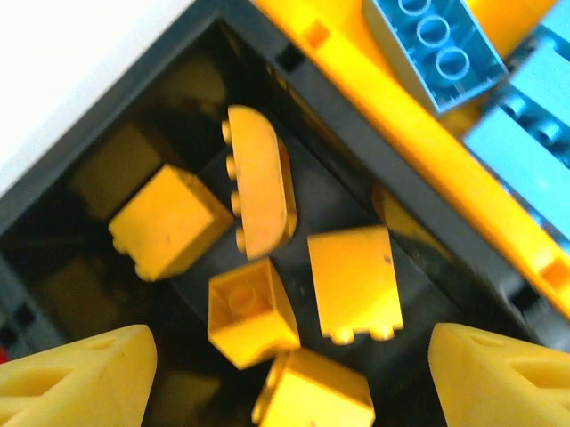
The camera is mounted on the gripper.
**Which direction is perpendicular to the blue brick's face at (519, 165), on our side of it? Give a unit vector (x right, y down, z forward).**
x=-0.15, y=-0.04, z=-0.99

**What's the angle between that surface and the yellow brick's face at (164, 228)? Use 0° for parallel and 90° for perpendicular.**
1 deg

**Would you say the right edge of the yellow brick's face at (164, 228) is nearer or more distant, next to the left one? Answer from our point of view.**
Nearer

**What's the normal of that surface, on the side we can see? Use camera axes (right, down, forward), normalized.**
x=-0.14, y=-0.04, z=-0.99

